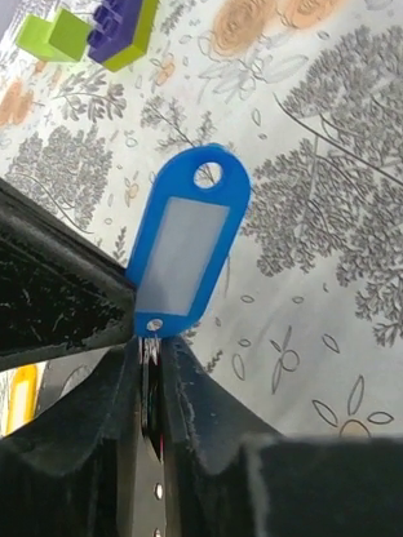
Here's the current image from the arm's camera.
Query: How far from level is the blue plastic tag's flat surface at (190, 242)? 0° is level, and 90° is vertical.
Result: 78°
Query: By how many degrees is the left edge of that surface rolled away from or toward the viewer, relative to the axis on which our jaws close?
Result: 10° toward
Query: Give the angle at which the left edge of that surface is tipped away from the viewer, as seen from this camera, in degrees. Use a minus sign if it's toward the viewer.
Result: -15
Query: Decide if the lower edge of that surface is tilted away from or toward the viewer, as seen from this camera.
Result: away
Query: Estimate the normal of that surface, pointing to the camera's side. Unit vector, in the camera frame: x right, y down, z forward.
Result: (0.24, 0.52, -0.82)
